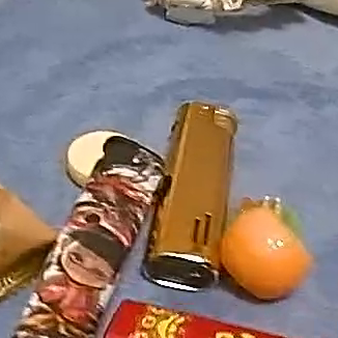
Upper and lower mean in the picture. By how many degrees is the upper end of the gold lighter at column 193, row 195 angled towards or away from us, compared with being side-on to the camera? 52 degrees away from us
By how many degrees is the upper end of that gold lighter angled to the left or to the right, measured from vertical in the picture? 11 degrees to the right
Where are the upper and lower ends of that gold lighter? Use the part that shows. column 211, row 104 and column 175, row 287
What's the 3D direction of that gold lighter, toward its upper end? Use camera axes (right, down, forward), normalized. x=0.15, y=-0.59, z=0.79
